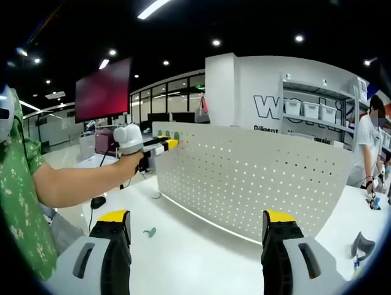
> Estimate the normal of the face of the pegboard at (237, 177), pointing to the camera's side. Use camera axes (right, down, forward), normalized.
(-0.63, 0.20, -0.75)
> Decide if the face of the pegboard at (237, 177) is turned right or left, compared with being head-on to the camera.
Left
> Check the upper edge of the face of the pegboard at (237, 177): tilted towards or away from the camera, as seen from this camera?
Towards
